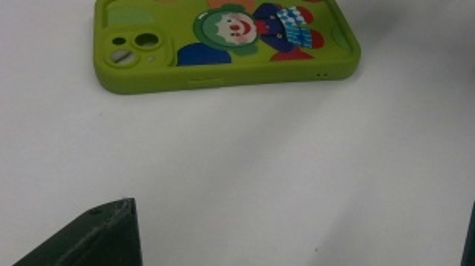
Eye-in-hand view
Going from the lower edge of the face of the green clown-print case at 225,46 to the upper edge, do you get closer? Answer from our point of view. no
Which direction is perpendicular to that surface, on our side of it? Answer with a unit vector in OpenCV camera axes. [0.05, -0.65, -0.76]
